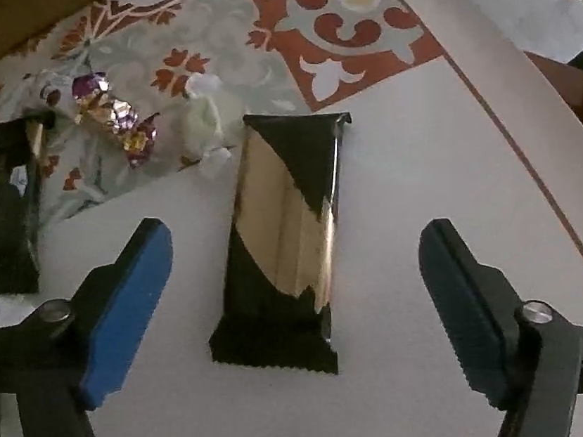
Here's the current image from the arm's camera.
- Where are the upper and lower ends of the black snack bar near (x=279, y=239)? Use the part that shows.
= (x=288, y=108) and (x=270, y=369)
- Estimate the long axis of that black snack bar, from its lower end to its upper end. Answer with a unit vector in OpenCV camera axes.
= (0.06, -0.95, 0.29)
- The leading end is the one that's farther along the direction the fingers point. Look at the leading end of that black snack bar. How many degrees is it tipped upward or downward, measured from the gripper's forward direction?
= Upward by 43 deg
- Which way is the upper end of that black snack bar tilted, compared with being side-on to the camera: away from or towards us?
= Away from us
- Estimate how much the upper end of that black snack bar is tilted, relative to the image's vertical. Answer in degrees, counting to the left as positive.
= -4
